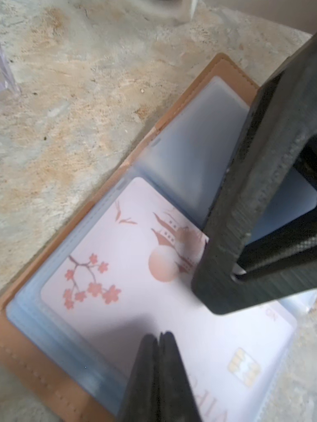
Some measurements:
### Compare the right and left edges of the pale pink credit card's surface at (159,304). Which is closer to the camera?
Left.

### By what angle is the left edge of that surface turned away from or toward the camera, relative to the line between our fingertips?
Toward by 18°.

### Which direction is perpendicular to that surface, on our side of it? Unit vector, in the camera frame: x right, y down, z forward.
[0.31, -0.27, -0.91]

